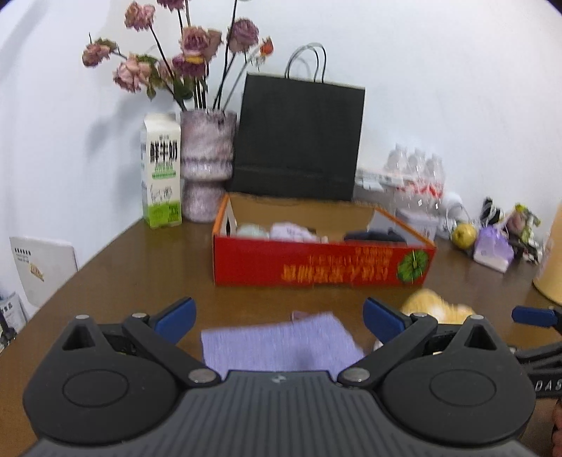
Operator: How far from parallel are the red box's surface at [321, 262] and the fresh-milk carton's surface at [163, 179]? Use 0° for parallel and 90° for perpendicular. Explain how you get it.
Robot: Normal (right, down, forward): (0.12, 0.38, -0.92)
Other normal: (0.64, 0.30, -0.71)
Result: 33 degrees
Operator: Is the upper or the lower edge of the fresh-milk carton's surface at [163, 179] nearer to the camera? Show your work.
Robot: Normal (right, down, forward): (0.64, 0.30, -0.71)
Result: the upper edge
